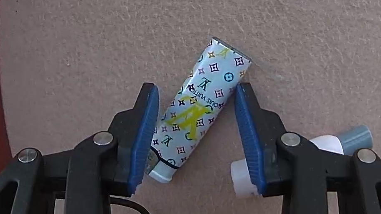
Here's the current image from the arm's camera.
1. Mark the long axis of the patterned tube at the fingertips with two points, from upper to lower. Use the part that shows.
<231, 46> and <152, 178>
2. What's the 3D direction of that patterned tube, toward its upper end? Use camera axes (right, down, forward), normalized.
(0.49, -0.84, -0.22)
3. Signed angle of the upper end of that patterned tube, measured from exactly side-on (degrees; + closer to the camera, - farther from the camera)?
15
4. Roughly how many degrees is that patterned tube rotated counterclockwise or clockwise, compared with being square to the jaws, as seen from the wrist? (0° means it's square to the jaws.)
31 degrees CW
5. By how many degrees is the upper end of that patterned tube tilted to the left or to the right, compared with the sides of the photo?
31 degrees right
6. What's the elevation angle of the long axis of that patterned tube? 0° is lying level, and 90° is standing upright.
3 degrees
